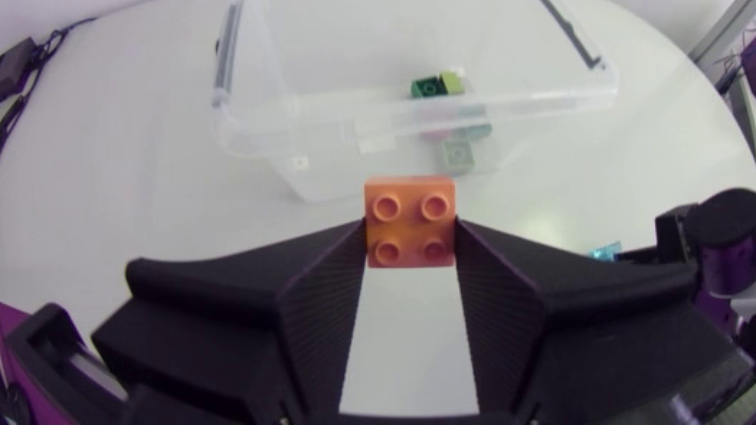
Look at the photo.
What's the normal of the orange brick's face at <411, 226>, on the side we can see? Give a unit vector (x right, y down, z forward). x=-0.08, y=0.22, z=-0.97
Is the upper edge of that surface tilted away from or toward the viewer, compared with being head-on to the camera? Toward
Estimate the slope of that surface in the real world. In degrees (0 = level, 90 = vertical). 31 deg
